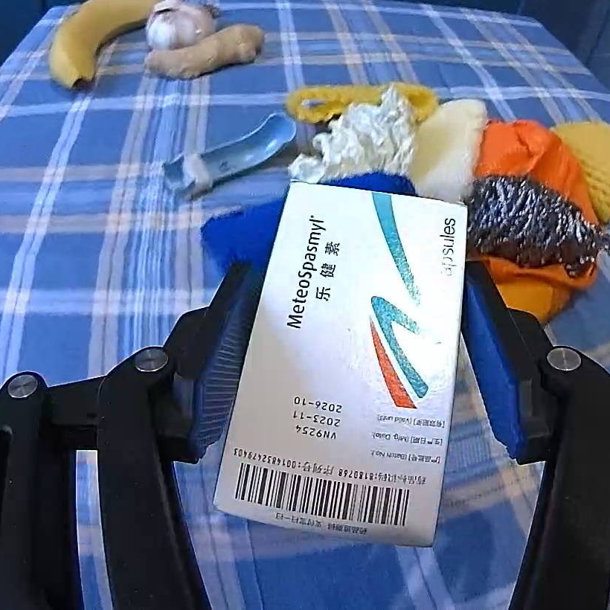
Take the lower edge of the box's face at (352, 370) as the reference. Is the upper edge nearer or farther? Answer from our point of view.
farther
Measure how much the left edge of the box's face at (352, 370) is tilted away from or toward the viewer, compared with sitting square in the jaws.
0°
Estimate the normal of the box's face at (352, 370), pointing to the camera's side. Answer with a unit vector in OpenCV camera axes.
[-0.09, -0.35, -0.93]
